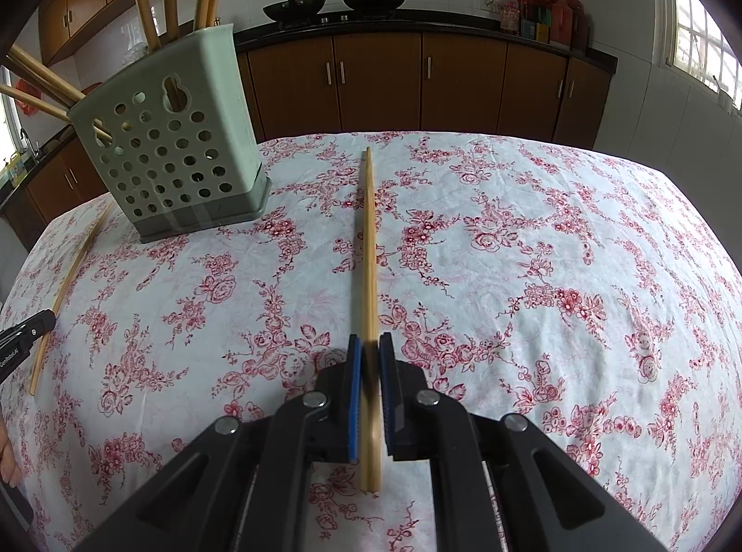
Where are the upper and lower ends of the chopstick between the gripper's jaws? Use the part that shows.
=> (368,147) and (372,491)
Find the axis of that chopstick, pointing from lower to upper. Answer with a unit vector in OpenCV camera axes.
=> [-0.01, -0.77, 0.64]
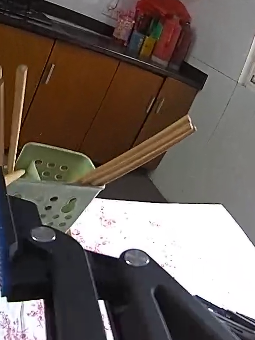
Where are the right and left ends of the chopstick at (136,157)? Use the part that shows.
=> (193,122) and (78,187)
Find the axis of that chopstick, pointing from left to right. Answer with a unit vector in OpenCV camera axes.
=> [0.85, -0.42, -0.32]
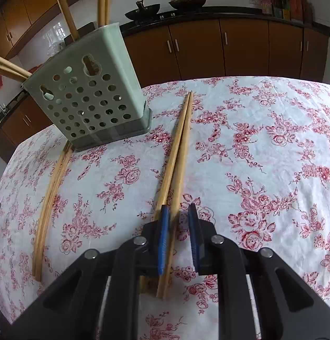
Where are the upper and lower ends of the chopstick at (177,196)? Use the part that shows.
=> (190,91) and (163,299)
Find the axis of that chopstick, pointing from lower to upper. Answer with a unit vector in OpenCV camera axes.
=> [0.16, -0.83, 0.53]
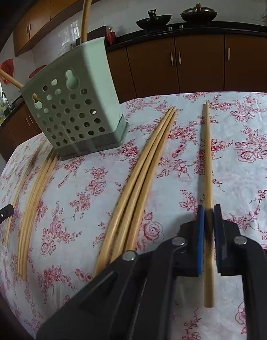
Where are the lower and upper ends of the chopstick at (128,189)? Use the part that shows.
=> (98,276) and (172,106)
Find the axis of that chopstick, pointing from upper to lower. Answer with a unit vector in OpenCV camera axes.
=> [-0.39, 0.76, -0.51]
